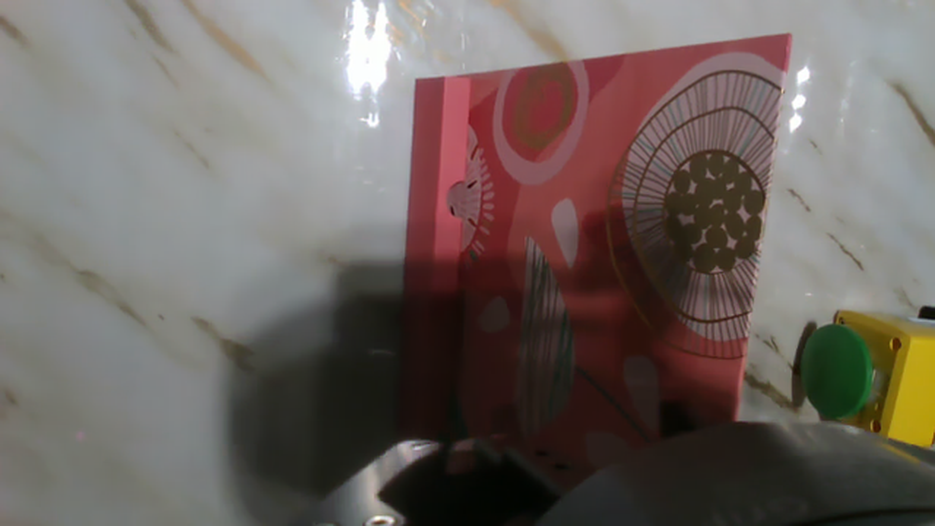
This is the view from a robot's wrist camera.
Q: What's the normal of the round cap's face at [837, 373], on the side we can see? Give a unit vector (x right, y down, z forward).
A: [-0.97, -0.12, -0.23]
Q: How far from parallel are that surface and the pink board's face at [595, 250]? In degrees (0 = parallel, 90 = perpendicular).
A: 21 degrees.
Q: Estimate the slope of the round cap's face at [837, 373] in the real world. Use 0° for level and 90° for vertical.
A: 86 degrees.
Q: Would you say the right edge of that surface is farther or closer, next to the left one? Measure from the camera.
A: Closer.
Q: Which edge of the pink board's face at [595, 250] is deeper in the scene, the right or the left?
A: The left edge.
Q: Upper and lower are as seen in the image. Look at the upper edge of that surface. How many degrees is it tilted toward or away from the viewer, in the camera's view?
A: 1 degree toward the viewer.
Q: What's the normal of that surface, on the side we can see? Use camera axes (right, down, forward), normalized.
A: [-0.85, 0.03, -0.53]
